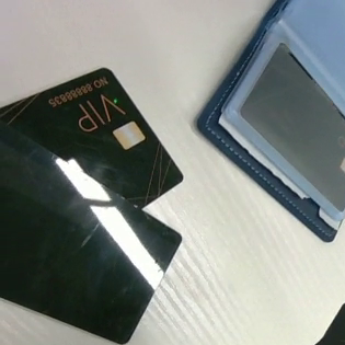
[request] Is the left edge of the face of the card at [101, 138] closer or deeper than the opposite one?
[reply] closer
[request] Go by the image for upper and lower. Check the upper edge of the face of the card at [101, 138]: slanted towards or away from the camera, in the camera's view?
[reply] away
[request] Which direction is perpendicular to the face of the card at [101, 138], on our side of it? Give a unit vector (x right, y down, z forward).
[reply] (0.43, -0.19, -0.88)
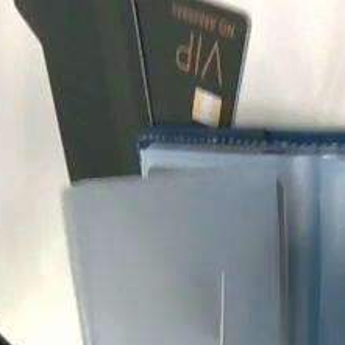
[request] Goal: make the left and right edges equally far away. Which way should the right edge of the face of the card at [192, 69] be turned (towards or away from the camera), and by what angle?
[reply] turn it 47° away from the camera
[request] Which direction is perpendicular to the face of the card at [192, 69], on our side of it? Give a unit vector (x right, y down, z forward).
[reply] (-0.75, 0.15, -0.65)
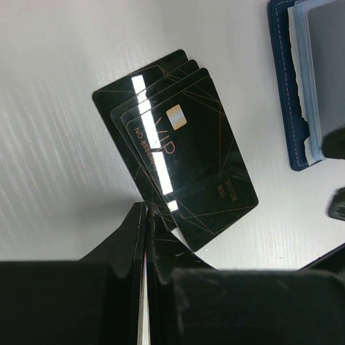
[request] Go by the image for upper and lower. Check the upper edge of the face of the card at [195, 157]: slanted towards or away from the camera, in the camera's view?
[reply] towards
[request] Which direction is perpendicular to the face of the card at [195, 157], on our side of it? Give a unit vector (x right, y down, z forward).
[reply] (0.45, 0.18, -0.87)
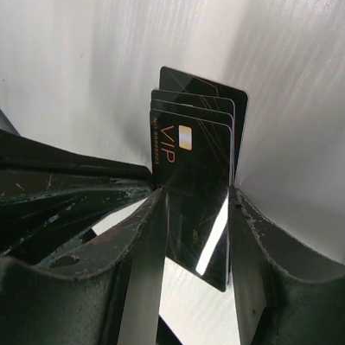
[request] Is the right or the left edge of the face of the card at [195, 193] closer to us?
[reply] right
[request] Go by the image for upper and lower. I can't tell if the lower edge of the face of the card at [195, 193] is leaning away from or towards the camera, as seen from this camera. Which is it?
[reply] away
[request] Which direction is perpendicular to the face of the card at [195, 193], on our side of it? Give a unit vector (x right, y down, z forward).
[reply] (-0.73, 0.28, -0.62)
